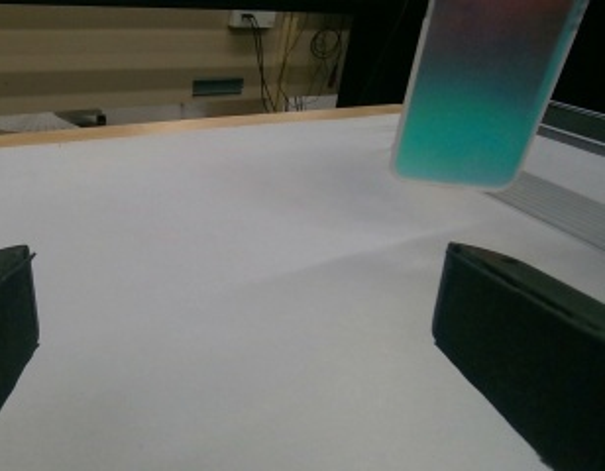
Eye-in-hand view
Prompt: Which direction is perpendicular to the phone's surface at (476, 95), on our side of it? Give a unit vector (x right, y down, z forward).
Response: [0.09, 0.47, -0.88]

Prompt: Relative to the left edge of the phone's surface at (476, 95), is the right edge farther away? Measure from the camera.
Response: Yes.

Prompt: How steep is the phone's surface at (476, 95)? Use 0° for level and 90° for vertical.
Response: 86°.

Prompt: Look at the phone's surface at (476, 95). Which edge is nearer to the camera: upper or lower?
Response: The upper edge.

